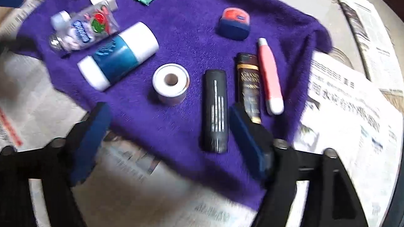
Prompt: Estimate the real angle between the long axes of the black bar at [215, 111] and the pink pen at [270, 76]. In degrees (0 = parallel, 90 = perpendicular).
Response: 2 deg

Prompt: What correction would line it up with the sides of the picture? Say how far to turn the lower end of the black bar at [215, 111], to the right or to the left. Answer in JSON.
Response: {"turn": "none", "degrees": 0}

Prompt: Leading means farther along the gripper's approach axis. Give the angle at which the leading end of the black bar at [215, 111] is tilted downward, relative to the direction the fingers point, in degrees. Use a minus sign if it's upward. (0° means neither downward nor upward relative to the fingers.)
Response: -44

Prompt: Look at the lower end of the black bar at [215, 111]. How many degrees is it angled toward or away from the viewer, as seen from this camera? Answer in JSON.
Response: {"direction": "toward", "degrees": 15}

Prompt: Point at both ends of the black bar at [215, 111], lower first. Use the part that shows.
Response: [215, 153] and [214, 69]

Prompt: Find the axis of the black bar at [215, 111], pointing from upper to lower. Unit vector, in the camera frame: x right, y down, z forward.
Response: [-0.01, 0.97, -0.24]

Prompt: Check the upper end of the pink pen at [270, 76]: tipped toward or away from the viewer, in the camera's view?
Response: away

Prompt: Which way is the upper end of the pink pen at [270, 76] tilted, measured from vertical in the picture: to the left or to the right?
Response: left

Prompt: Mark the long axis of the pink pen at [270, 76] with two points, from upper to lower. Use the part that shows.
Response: [260, 37] and [276, 115]

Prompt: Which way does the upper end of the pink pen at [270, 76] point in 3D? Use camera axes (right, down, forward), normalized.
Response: [-0.02, -0.97, 0.26]

